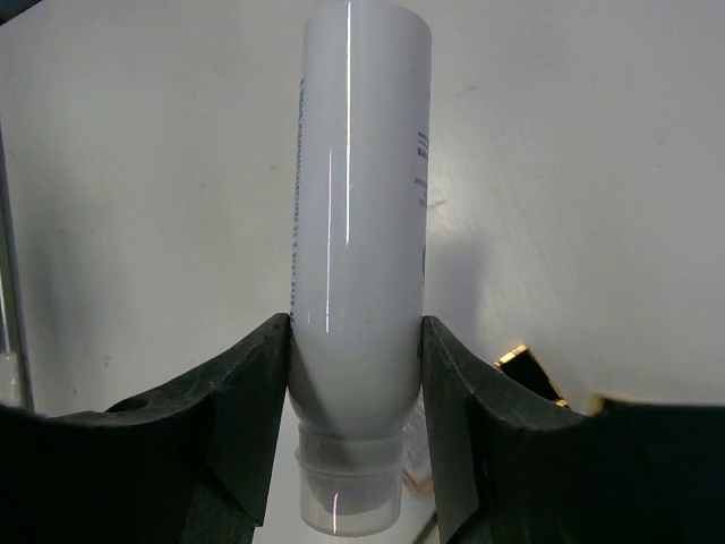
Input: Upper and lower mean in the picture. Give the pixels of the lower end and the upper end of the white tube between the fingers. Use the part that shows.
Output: <344, 535> and <379, 0>
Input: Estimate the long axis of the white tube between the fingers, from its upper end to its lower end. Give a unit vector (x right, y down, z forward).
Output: x=-0.06, y=1.00, z=-0.02
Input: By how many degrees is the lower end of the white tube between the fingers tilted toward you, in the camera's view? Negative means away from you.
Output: 2
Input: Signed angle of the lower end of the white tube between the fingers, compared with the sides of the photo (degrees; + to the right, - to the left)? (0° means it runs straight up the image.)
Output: -4
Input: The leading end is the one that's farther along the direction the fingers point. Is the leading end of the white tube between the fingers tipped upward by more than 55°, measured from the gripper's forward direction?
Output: No.
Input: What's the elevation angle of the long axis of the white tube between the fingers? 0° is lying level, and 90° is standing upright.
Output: 6°.
